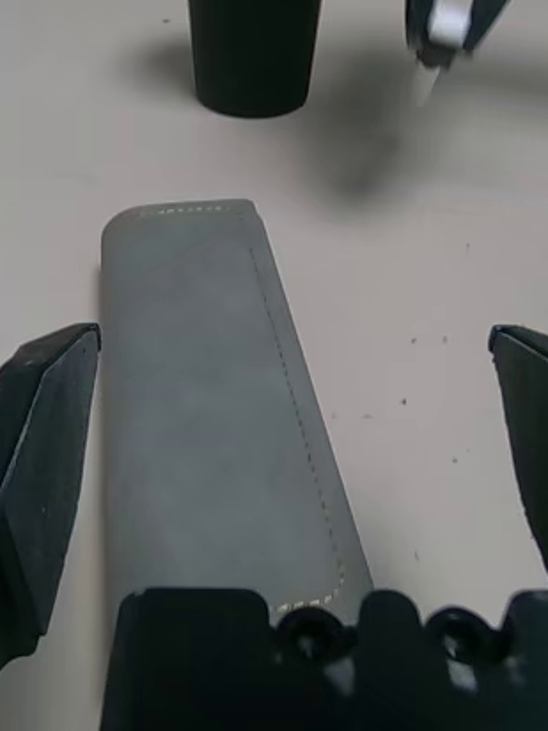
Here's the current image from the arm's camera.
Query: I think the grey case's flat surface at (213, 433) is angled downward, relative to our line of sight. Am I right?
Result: no
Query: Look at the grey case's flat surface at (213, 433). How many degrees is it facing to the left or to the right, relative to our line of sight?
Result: 1° right
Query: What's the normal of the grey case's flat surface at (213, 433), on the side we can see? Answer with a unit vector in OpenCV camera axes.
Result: x=0.08, y=-0.67, z=-0.74
